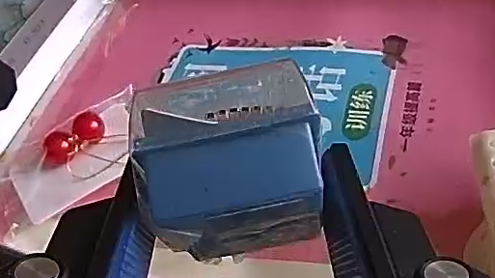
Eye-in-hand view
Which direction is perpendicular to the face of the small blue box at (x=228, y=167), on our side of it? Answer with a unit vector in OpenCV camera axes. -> [0.05, 0.05, -1.00]
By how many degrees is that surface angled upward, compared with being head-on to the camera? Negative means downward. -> -5
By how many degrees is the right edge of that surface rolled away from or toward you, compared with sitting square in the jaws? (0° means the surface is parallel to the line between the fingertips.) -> away from me by 2°
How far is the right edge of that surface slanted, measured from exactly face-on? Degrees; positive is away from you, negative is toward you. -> 1
